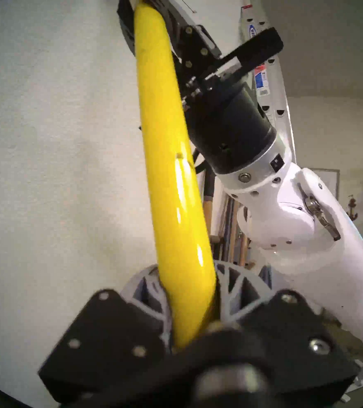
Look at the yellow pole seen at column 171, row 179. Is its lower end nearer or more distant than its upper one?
Nearer

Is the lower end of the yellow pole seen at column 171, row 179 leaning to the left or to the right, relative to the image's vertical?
Right

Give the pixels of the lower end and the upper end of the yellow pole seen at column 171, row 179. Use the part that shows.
column 200, row 343 and column 147, row 0

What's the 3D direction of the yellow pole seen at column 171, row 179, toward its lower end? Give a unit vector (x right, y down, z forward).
x=0.16, y=0.97, z=-0.19

